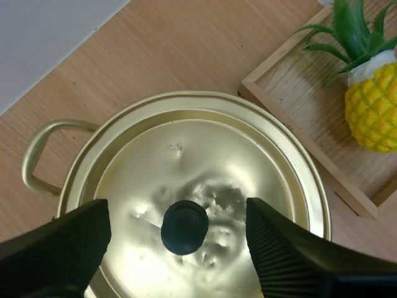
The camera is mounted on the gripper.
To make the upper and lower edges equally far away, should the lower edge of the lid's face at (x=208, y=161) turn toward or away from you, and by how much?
Turn it 8 degrees away from me
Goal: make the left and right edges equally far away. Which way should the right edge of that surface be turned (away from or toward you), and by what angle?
Turn it 2 degrees away from me
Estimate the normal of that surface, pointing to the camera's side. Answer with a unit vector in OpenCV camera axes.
[-0.08, -0.19, -0.98]
